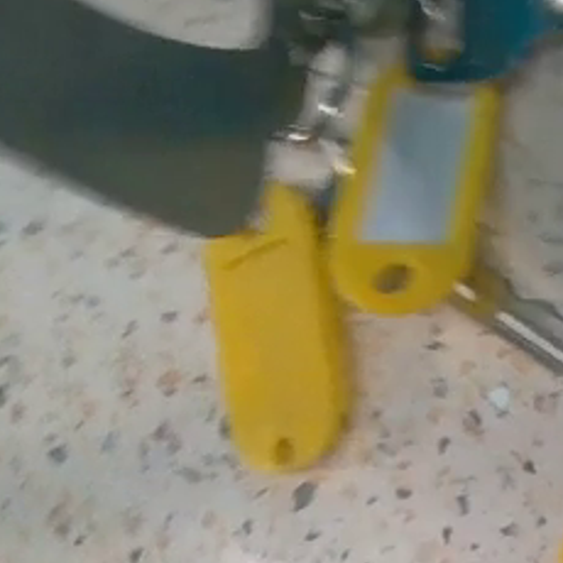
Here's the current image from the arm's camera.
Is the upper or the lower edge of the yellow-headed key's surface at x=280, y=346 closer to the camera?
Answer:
the lower edge
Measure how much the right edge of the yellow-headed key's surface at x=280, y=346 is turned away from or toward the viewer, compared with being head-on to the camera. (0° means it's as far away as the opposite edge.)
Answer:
33° toward the viewer
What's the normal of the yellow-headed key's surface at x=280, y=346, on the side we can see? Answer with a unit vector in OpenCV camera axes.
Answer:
x=-0.53, y=-0.29, z=-0.80
